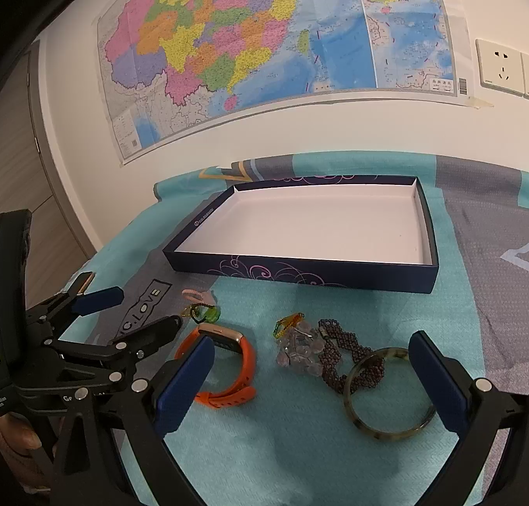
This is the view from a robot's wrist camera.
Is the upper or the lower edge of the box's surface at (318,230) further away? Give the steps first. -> Normal (right, down, forward): (-0.29, -0.76, -0.58)
Result: The upper edge
